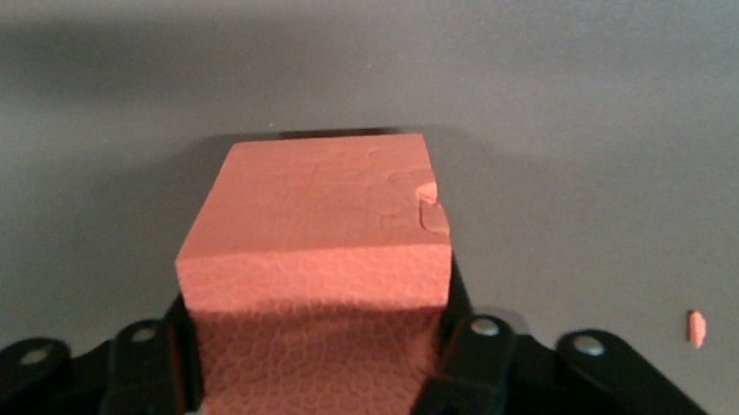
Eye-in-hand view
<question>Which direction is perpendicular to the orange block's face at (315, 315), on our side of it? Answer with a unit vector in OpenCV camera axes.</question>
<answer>x=0.05, y=0.45, z=-0.89</answer>
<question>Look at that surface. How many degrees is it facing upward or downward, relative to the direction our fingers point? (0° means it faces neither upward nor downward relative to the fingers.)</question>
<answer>down by 7°</answer>
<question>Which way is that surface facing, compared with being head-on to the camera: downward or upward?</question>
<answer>down</answer>
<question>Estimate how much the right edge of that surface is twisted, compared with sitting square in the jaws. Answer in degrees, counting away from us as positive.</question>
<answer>2</answer>
